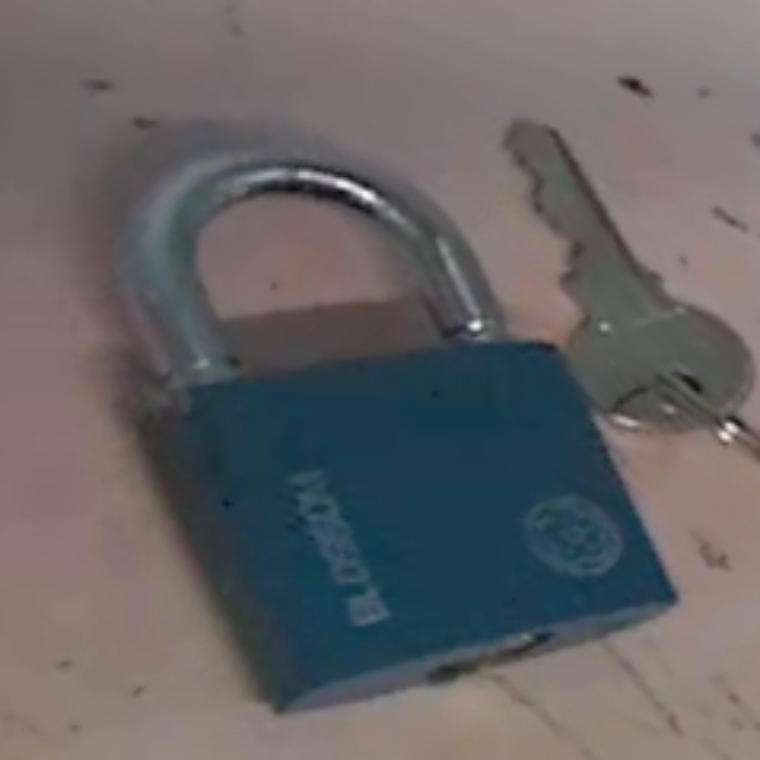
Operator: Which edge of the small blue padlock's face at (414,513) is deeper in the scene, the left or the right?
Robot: right
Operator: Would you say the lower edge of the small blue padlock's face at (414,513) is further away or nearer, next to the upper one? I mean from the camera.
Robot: nearer
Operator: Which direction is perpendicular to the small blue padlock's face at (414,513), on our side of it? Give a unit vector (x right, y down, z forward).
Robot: [0.36, -0.41, -0.84]
